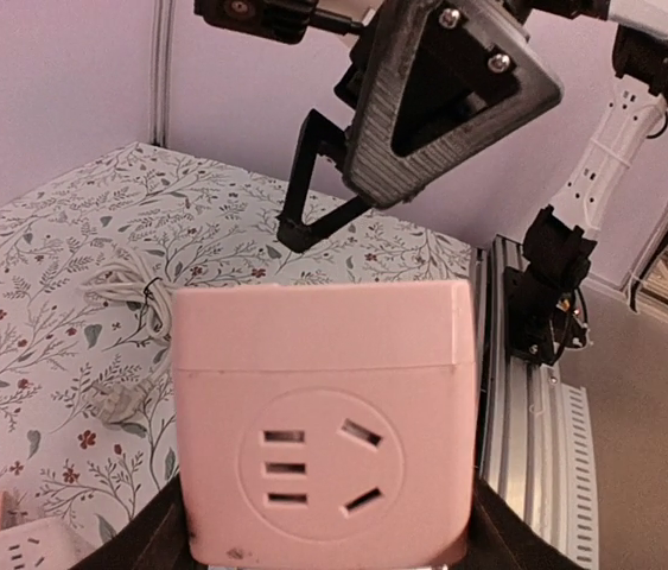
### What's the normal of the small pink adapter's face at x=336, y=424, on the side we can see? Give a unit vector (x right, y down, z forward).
(-0.01, -0.08, -1.00)

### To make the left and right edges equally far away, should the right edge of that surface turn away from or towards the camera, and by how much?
Turn it away from the camera by 1°

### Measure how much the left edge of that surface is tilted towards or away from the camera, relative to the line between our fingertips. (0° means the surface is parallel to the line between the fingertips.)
Away from the camera by 2°

